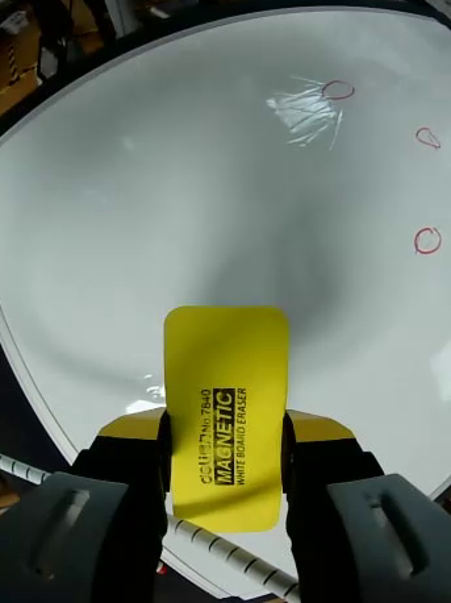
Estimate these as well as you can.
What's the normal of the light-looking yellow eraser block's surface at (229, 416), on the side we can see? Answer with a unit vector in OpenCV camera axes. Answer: x=-0.02, y=-0.12, z=-0.99
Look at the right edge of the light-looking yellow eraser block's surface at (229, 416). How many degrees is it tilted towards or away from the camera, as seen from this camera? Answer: 0 degrees.
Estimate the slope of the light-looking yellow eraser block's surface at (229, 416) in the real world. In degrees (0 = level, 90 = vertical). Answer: 6 degrees.
